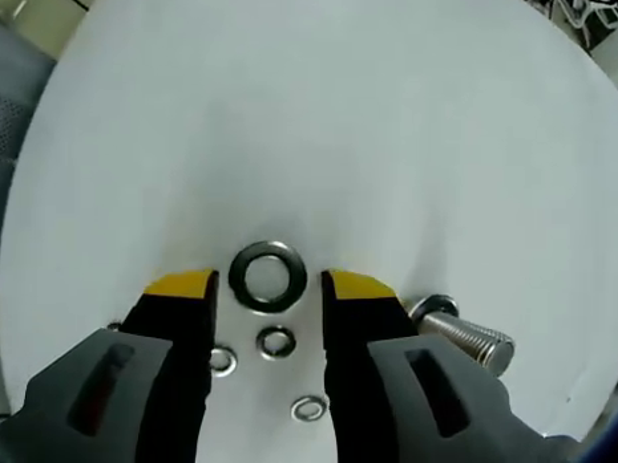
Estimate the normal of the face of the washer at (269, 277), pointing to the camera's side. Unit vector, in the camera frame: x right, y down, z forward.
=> (0.16, -0.01, -0.99)
